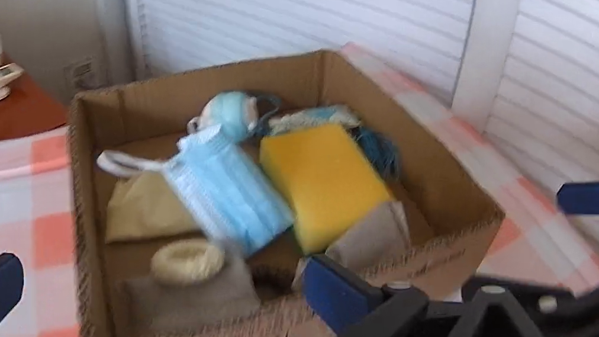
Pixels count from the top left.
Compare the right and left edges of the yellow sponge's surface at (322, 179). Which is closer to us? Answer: the left edge
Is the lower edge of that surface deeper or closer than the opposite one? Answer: closer
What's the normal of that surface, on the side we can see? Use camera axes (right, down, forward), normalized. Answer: (0.09, -0.70, -0.71)
